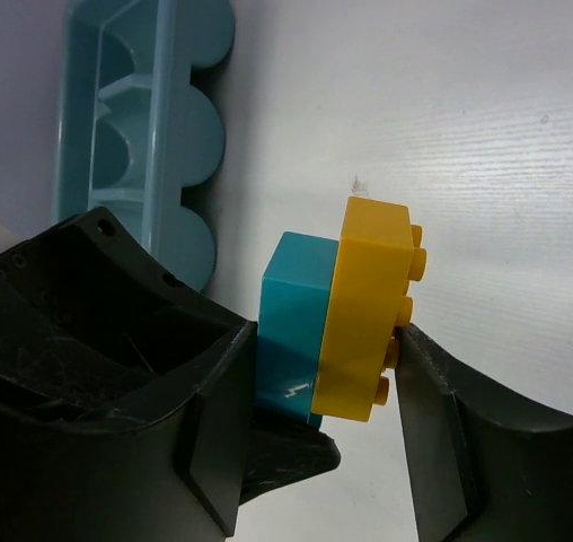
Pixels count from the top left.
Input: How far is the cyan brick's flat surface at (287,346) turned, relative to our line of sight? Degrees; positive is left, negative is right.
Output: 12
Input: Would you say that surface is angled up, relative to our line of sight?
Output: no
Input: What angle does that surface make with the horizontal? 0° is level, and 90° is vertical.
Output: 44°
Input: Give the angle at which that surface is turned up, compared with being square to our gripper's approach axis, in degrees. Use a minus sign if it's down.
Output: 26
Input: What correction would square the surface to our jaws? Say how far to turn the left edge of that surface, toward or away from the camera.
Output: turn it toward the camera by 5°
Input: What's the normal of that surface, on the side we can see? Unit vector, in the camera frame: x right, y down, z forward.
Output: [-0.18, 0.39, -0.90]
